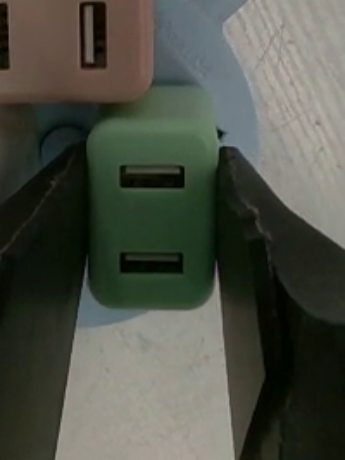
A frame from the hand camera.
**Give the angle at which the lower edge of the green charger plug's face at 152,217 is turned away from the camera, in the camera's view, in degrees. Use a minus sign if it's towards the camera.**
24

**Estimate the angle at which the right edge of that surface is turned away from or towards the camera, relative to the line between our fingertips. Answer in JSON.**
{"direction": "away", "degrees": 2}

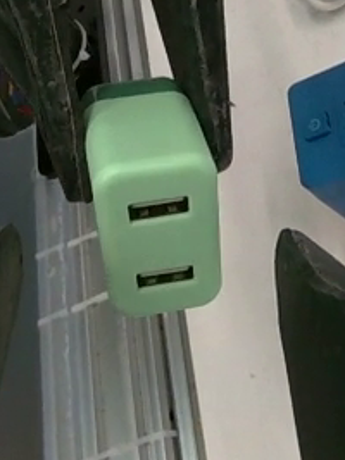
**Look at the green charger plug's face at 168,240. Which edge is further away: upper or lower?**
Lower.

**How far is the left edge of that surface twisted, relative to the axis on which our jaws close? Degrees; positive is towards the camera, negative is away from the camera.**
8

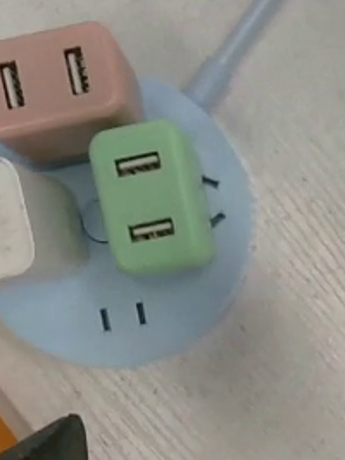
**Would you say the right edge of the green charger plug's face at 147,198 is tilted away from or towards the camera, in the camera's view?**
Towards.

